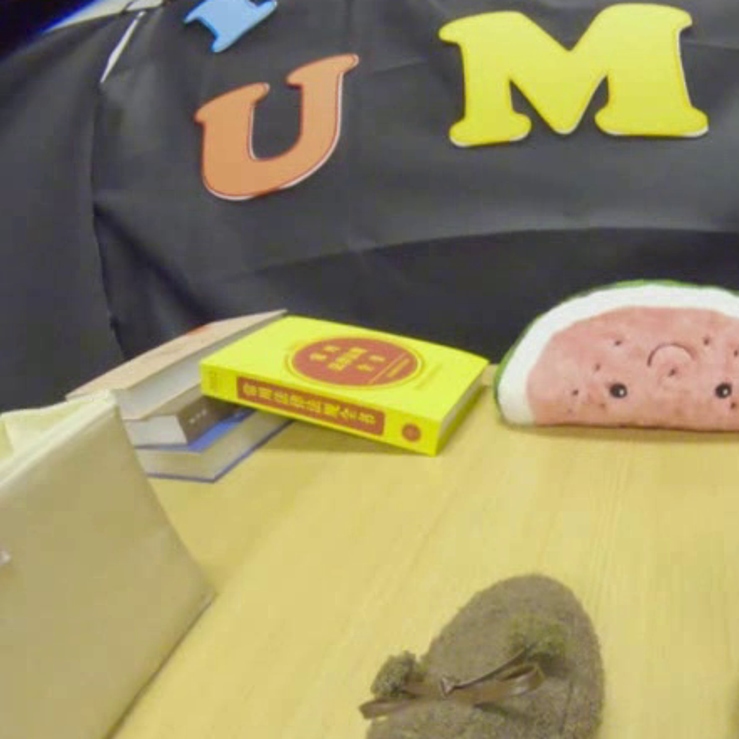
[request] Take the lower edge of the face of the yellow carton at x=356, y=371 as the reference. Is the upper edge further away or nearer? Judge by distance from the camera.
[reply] Further away
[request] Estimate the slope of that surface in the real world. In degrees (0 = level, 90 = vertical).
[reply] 21°
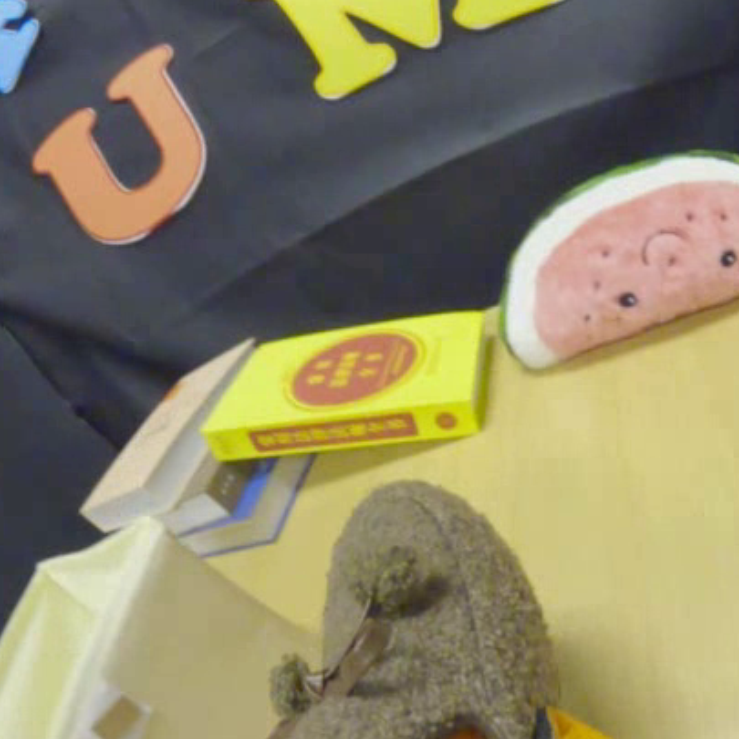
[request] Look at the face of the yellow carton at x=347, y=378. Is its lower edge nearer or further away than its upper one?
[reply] Nearer
